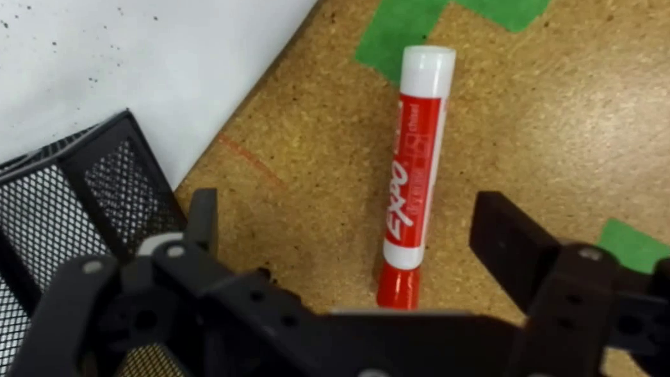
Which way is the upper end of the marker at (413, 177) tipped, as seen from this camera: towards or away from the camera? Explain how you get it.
Ends: upper (430, 45); lower (396, 309)
Axis, lower to upper (right, down, forward): [0.06, -0.89, -0.45]
Result: Towards
